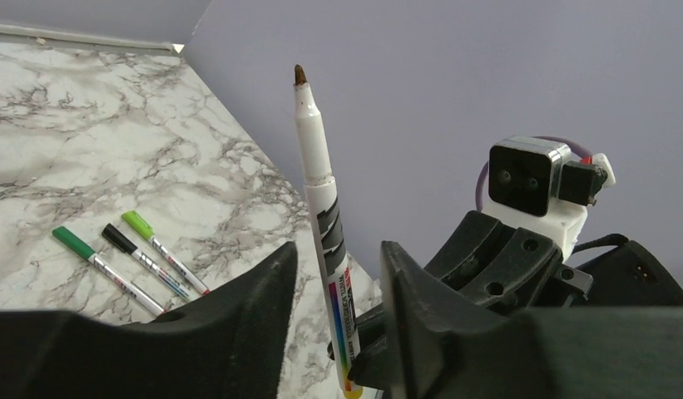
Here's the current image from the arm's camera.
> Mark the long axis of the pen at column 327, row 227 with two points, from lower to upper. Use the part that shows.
column 357, row 397 and column 298, row 65
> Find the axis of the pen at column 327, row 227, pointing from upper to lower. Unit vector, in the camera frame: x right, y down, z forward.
[0.14, 0.91, 0.40]
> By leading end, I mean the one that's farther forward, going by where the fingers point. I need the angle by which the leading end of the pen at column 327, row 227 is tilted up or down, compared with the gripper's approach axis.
up by 64 degrees
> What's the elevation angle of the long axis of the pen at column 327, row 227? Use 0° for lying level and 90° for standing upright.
37 degrees
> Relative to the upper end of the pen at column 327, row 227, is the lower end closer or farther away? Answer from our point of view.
farther away
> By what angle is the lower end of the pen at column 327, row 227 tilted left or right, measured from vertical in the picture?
right by 10 degrees
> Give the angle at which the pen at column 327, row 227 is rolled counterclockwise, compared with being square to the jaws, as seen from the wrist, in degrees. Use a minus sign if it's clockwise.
8
